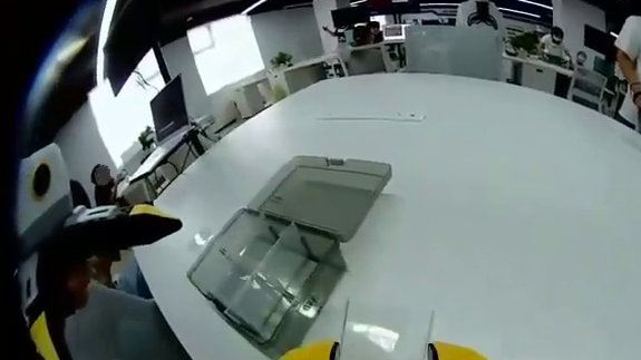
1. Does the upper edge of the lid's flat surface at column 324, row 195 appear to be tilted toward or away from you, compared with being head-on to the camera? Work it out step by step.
Normal (right, down, forward): (-0.32, -0.81, -0.49)
Result: Away.
